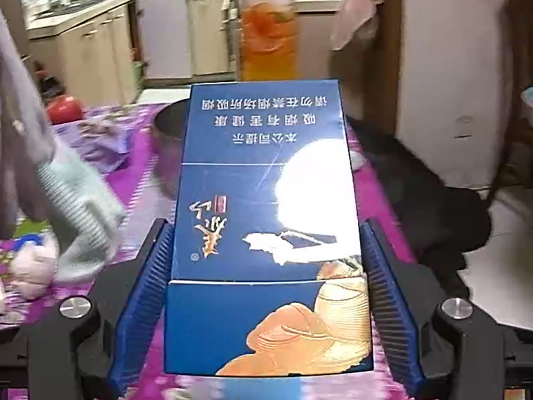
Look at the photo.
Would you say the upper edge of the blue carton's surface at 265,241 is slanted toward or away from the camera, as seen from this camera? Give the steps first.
Normal (right, down, forward): [-0.04, -0.47, -0.88]
Result: away

